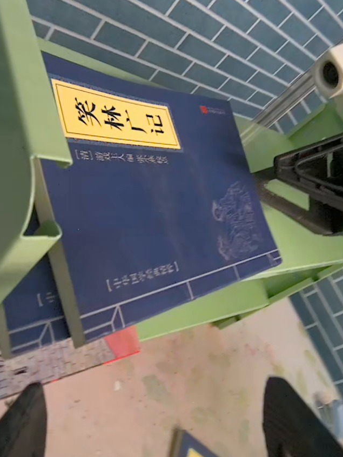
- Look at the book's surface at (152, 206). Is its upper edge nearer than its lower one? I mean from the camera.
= no
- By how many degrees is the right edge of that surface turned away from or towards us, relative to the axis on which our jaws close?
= 38° away
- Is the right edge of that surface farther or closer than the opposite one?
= farther
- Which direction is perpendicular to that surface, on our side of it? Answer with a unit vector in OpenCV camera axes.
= [0.66, -0.35, -0.67]
